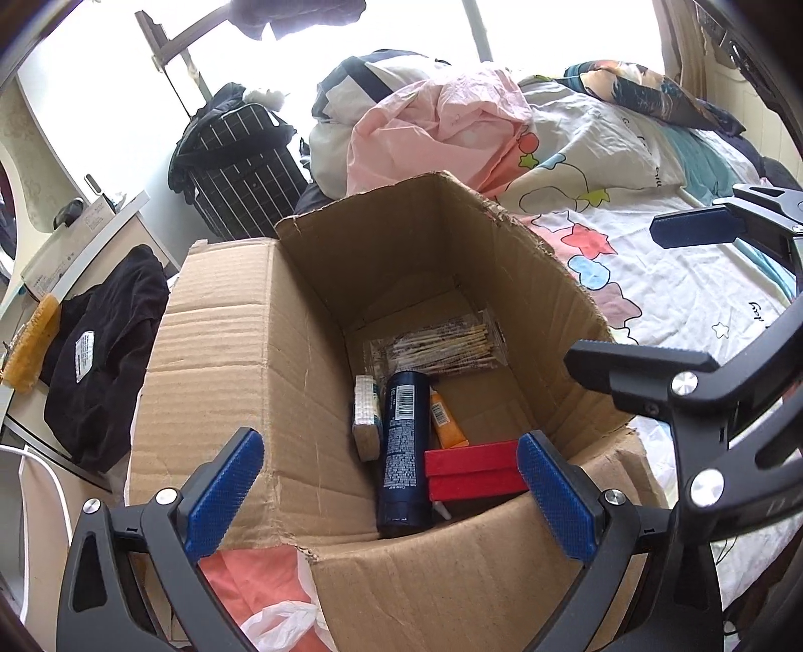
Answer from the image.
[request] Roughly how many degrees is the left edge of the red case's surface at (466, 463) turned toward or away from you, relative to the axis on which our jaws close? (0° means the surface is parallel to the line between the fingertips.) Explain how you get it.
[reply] Normal (right, down, forward): [-0.26, -0.37, -0.89]
Line between the fingertips: [1.00, 0.01, 0.05]
Result: 18° away from me
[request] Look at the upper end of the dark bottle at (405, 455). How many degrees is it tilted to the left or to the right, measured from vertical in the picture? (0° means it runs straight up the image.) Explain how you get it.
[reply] Ends: upper (406, 370); lower (402, 538)
Result: 2° to the right
